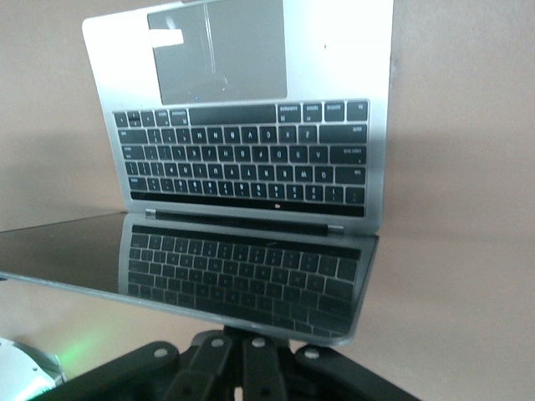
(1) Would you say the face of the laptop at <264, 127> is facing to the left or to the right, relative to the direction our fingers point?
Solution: to the left
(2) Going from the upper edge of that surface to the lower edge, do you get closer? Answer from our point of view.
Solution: no
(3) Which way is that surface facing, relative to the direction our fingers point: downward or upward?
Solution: downward
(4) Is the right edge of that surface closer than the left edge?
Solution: yes
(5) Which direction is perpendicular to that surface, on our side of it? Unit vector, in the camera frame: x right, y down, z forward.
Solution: (-0.36, 0.34, -0.87)
